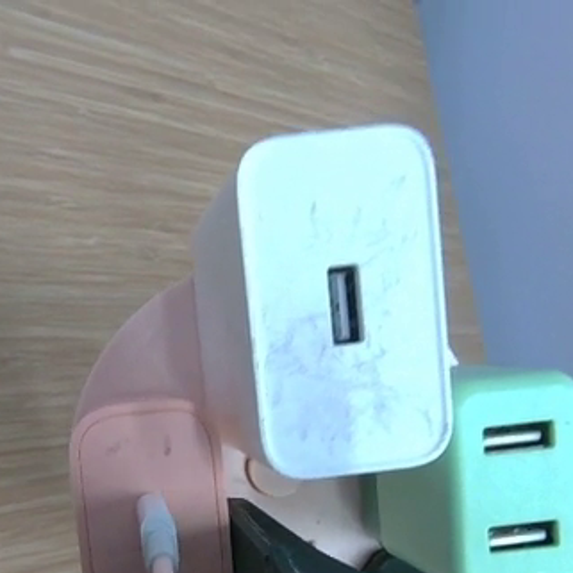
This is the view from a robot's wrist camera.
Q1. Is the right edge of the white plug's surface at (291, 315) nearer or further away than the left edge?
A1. further away

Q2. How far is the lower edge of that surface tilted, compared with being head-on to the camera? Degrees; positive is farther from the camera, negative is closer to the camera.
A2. -5

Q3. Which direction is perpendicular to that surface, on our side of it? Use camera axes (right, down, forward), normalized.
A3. (0.23, -0.12, -0.97)

